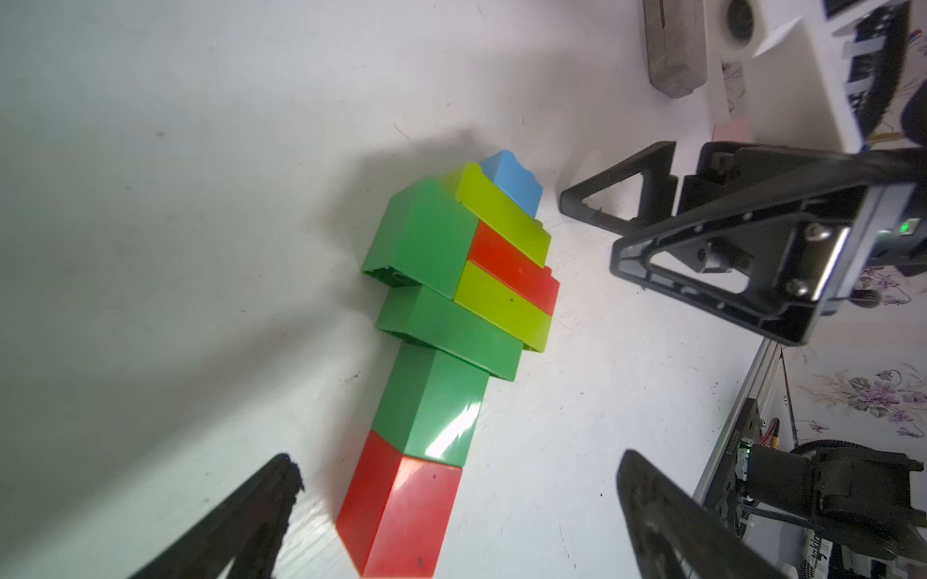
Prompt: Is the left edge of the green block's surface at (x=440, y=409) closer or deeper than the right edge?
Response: Closer

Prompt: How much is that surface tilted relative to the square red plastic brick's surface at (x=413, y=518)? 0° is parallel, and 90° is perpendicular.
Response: 1°

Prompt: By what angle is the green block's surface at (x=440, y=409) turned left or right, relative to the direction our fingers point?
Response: Right by 37°

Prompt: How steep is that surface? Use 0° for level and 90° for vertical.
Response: 3°

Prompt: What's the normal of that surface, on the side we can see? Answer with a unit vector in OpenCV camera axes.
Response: [0.56, -0.02, -0.83]

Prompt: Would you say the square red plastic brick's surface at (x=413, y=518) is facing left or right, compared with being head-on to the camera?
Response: Right

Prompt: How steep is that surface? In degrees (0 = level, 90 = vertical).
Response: 2°

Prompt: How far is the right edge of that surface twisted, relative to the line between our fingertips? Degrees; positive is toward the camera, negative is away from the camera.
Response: -34

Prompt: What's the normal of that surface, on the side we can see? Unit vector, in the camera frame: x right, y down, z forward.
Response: [0.57, -0.01, -0.82]

